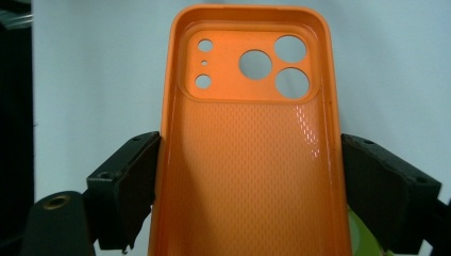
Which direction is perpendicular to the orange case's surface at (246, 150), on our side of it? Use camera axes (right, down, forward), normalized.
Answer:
x=-0.02, y=-0.21, z=-0.98
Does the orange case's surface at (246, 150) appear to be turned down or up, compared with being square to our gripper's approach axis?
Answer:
Up.
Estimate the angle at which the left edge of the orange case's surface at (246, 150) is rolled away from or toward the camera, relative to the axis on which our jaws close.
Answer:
Away from the camera by 2 degrees.
